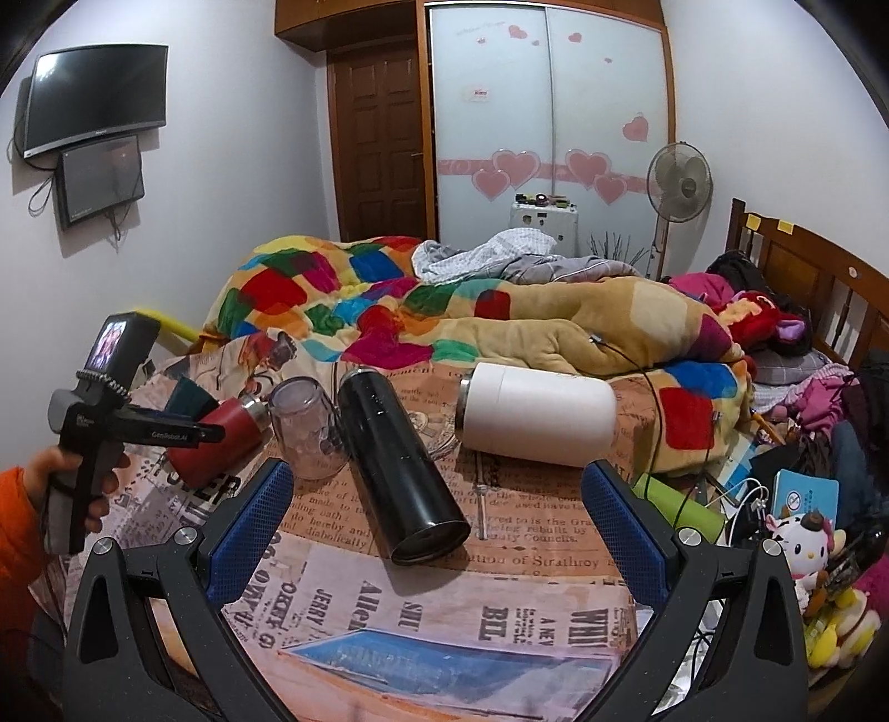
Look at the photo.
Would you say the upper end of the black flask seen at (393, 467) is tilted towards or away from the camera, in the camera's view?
Away.
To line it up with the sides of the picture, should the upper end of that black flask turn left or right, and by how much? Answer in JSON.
{"turn": "right", "degrees": 26}
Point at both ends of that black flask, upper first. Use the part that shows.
(351, 372) and (440, 558)
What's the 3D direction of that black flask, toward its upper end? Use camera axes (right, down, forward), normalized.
[-0.44, -0.51, 0.74]
